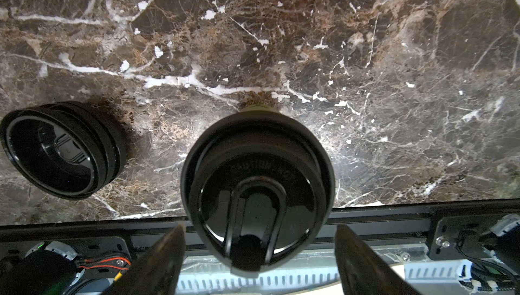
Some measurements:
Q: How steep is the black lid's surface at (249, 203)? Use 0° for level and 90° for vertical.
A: 4°
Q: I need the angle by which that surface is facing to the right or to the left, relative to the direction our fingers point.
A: 4° left
